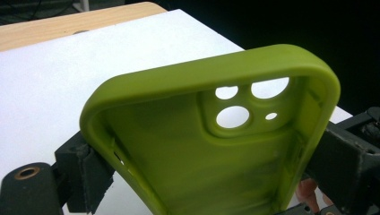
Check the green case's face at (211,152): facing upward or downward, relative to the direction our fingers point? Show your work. Normal (right, down, forward): x=0.10, y=0.55, z=-0.83
Fingers: x=0.00, y=-0.30, z=0.95
Result: Down.
